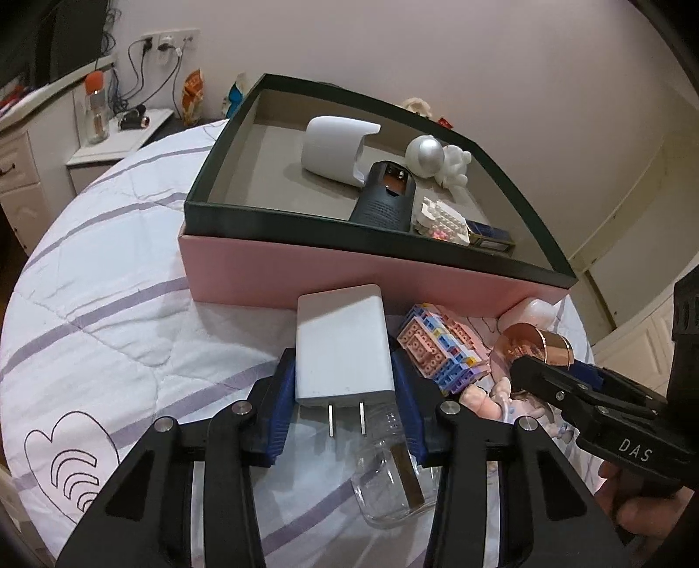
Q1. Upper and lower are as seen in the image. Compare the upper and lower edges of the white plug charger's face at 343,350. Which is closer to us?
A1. lower

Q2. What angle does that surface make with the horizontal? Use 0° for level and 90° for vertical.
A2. 32°

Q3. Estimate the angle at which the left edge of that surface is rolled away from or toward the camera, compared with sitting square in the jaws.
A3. 14° away

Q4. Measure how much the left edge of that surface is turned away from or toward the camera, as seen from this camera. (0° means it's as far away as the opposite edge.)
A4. 14° away

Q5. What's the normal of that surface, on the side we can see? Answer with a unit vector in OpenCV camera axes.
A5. x=-0.21, y=-0.56, z=-0.80

